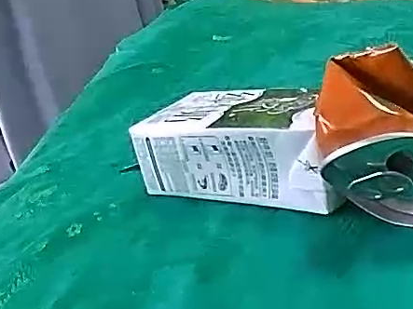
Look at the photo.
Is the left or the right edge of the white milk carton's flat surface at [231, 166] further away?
left
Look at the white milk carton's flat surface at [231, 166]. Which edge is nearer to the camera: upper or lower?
upper
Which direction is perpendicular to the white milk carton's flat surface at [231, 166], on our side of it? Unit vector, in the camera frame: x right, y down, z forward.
(-0.67, 0.37, -0.64)
